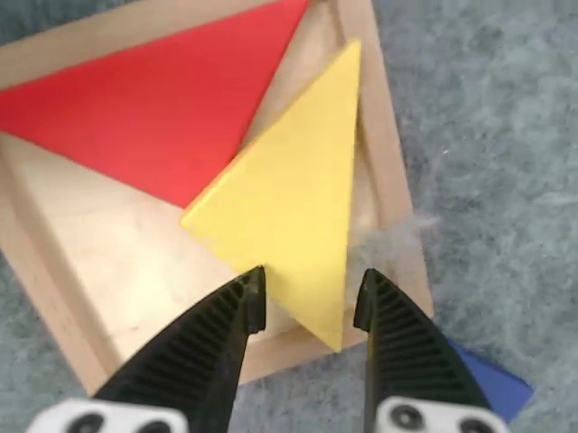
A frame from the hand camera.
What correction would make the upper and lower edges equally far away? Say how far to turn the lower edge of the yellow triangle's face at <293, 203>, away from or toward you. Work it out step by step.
Normal (right, down, forward): x=0.15, y=0.31, z=-0.94
Result: turn it toward me by 17°
